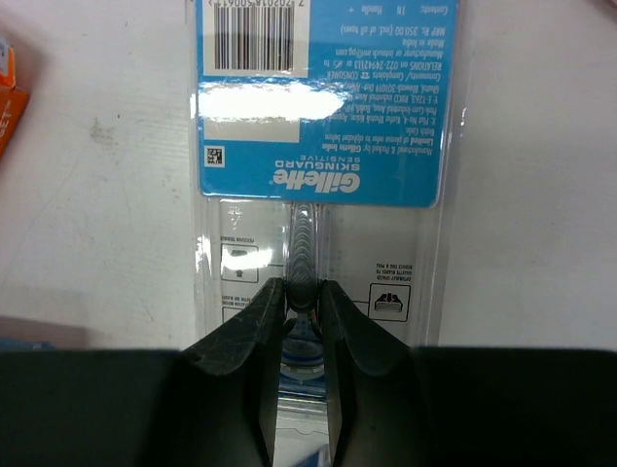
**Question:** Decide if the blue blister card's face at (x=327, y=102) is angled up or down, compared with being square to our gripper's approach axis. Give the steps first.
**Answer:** Normal (right, down, forward): [-0.10, 0.22, -0.97]
Fingers: [-0.01, -0.77, 0.64]
Result: up

